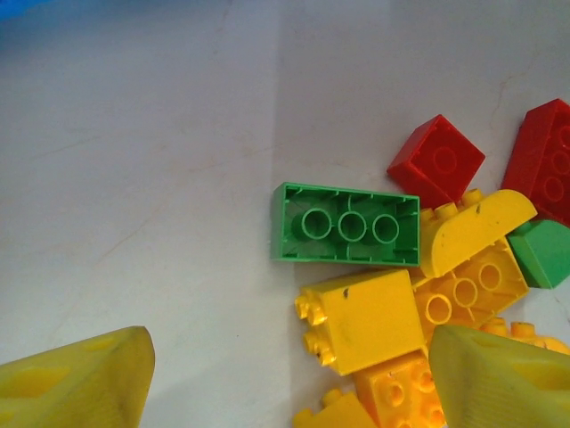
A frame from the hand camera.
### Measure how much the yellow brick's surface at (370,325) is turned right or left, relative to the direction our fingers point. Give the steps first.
Normal (right, down, forward): (0.22, -0.10, -0.97)
Fingers: (0.01, -0.43, 0.90)
Result: right by 16 deg

